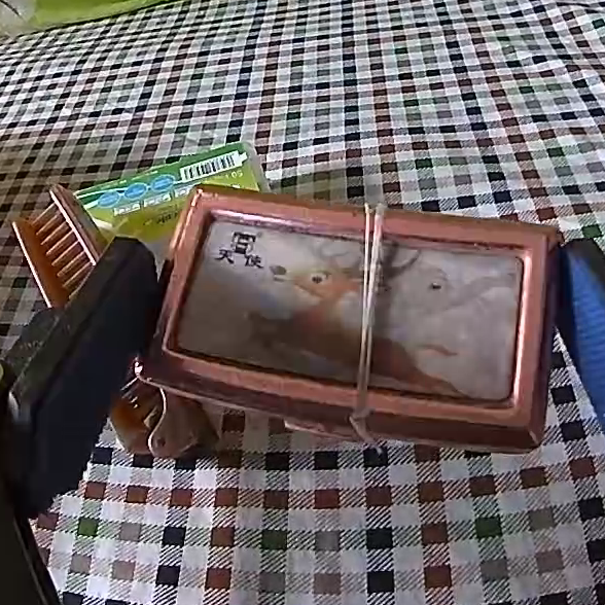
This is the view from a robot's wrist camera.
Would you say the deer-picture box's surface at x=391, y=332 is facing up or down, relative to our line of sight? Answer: Up.
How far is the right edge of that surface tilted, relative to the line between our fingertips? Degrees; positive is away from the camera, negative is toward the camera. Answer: -6
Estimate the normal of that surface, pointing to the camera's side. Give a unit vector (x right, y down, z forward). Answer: [-0.17, -0.31, -0.93]
